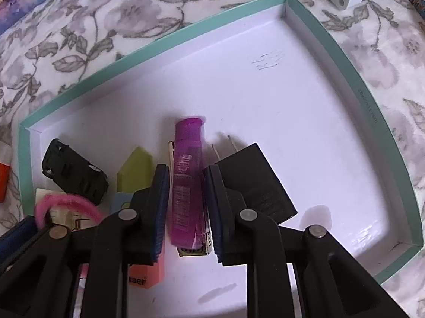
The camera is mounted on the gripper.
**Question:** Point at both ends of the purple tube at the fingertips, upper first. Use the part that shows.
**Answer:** 188,117 and 186,248

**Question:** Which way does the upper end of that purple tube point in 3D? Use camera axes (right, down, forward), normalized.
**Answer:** (-0.02, -0.98, 0.20)

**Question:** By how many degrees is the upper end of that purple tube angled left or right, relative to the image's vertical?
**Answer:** Right by 1 degree.

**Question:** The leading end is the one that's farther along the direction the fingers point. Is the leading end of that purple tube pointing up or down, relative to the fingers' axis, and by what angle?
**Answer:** Up by 52 degrees.

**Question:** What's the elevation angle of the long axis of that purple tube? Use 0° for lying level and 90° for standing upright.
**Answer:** 2 degrees.

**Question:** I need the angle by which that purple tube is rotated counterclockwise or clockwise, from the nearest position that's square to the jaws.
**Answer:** Clockwise by 1 degree.

